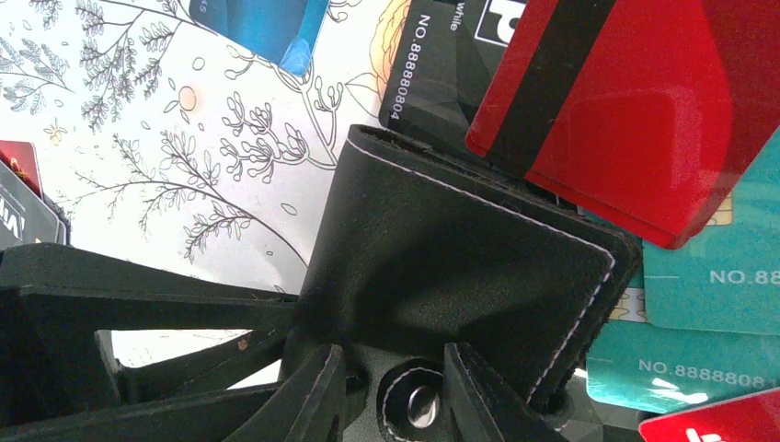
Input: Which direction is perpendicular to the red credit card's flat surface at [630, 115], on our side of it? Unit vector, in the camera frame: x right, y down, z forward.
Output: x=-0.45, y=0.20, z=-0.87
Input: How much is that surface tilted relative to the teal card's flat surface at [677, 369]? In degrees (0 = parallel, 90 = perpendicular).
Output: 2 degrees
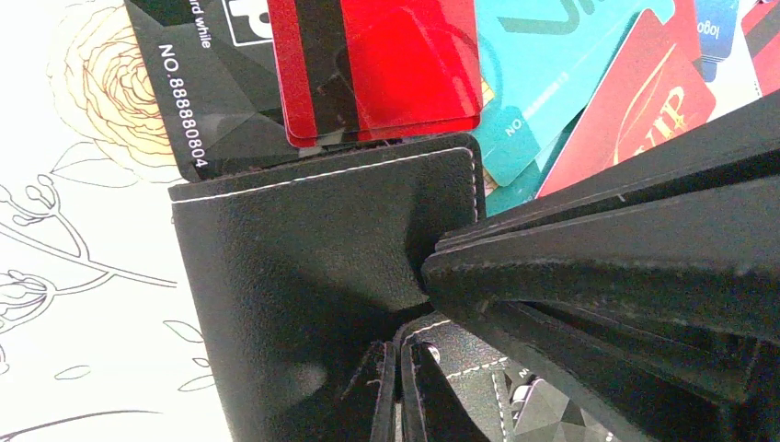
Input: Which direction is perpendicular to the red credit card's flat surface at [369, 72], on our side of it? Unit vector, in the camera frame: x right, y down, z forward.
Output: x=0.33, y=0.16, z=-0.93
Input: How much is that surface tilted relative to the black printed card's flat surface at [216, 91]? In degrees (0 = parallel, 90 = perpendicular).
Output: 1 degree
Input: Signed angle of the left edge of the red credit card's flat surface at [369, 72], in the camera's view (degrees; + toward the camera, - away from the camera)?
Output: 17
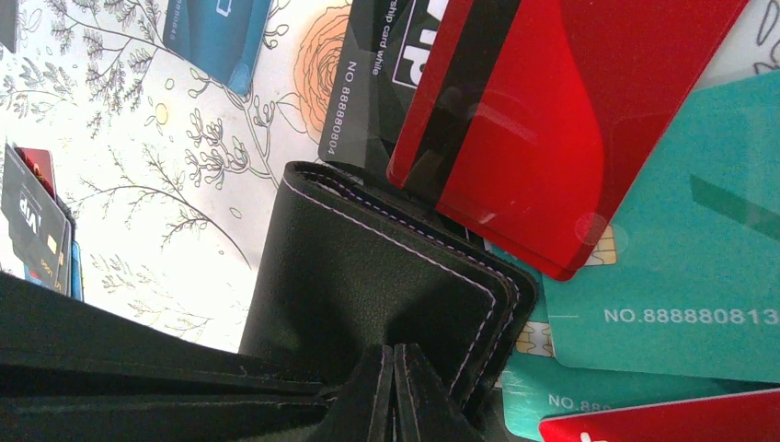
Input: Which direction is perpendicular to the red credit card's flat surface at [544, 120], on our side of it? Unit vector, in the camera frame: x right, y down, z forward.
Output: x=-0.52, y=0.11, z=-0.84
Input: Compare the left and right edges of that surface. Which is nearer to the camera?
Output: right
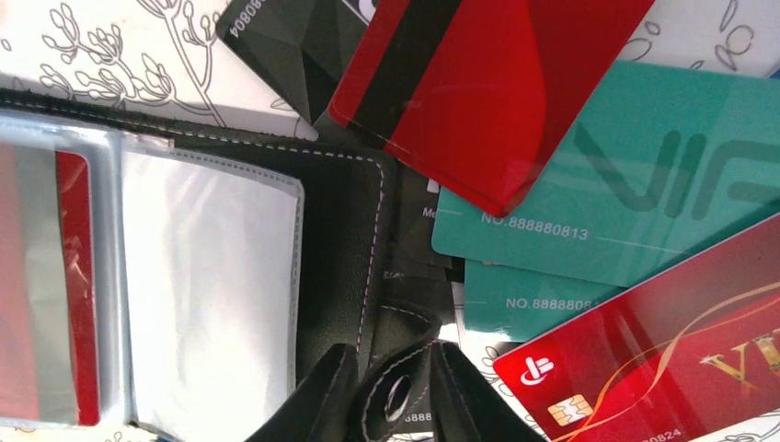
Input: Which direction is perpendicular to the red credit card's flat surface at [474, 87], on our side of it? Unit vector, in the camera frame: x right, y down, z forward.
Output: x=-0.13, y=0.23, z=-0.97
